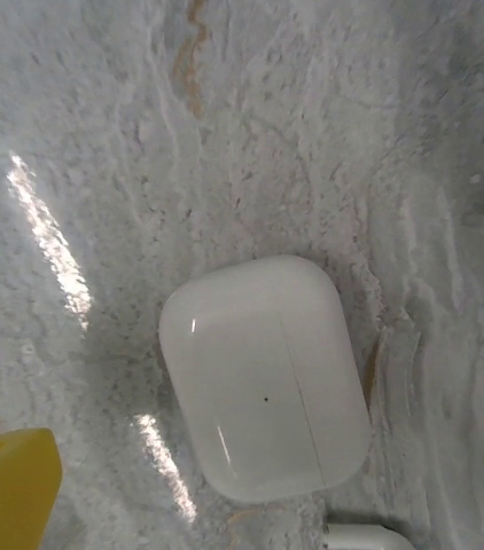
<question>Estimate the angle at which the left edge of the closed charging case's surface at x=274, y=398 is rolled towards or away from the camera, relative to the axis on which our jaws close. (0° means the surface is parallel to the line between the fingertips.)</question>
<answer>Away from the camera by 1°</answer>
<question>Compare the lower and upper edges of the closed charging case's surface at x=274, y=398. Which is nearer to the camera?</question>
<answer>The upper edge</answer>
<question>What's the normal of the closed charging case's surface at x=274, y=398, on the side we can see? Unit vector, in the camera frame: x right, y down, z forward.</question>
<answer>[-0.09, 0.11, -0.99]</answer>
